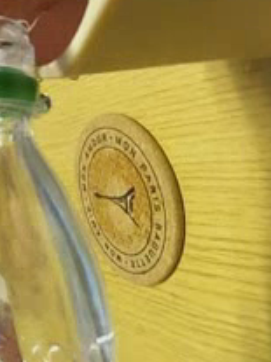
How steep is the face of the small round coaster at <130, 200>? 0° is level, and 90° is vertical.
4 degrees
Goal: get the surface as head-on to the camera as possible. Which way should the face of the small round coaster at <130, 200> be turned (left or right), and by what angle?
Turn it right by 58 degrees
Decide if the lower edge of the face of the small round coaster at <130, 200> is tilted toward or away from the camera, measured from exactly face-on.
Away
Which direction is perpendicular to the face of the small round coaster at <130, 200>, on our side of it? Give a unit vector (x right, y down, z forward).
x=-0.84, y=0.11, z=-0.54
